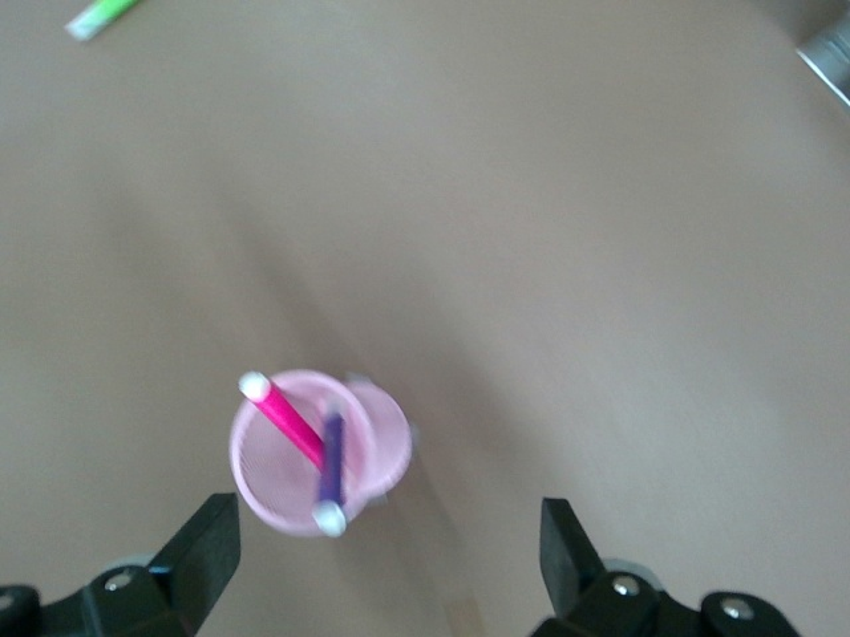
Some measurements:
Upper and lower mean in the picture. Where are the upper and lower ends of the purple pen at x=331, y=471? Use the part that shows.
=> x=334, y=410 and x=328, y=537
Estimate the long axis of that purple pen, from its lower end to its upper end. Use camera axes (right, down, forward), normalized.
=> (-0.09, -0.64, 0.76)
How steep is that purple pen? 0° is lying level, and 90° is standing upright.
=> 38 deg.
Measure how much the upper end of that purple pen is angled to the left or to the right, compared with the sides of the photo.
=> 3 deg right.
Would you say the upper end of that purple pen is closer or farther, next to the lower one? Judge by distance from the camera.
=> Farther.
